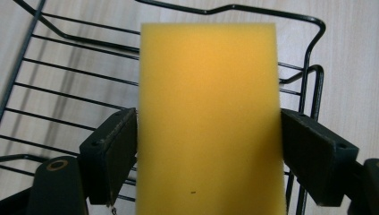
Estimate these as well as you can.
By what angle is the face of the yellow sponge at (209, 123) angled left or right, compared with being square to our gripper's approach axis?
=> 1° right.
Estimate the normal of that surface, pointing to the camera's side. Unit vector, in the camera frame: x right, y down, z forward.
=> (0.01, -0.12, -0.99)
